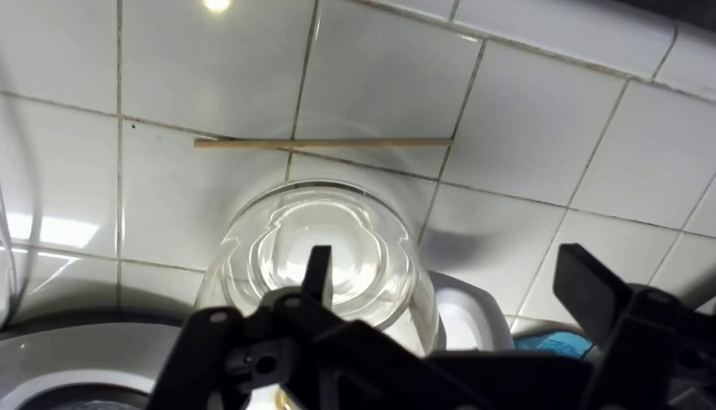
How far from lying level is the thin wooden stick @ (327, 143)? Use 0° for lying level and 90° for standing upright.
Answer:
1 degree
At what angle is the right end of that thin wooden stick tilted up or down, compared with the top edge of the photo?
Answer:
0 degrees
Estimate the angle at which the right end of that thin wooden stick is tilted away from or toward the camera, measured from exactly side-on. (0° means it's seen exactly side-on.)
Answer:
1 degree away
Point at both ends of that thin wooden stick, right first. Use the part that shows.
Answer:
(452, 142) and (194, 144)
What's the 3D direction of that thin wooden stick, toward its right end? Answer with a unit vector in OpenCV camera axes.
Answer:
x=1.00, y=-0.02, z=0.09
